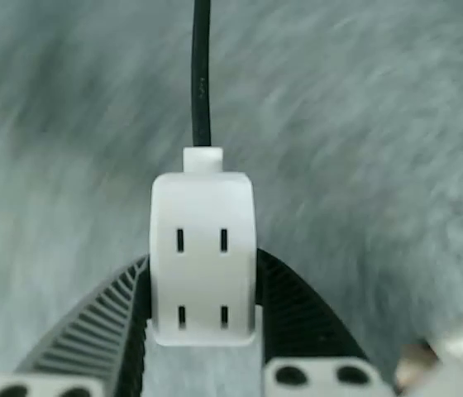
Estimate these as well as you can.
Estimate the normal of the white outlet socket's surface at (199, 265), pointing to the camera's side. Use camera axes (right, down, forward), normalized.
[0.00, 0.12, -0.99]
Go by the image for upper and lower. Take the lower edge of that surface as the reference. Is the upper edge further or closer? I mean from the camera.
Closer.
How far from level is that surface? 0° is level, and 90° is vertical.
12°.
